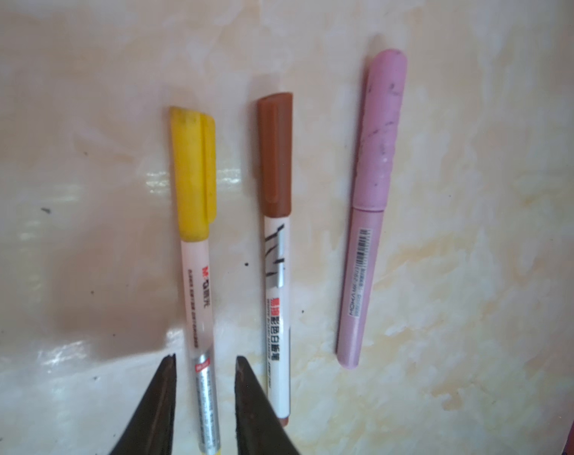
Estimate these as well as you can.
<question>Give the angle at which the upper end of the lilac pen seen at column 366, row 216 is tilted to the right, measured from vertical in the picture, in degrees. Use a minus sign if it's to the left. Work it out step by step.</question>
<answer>Ends: upper column 390, row 49; lower column 345, row 367
Result: 8</answer>
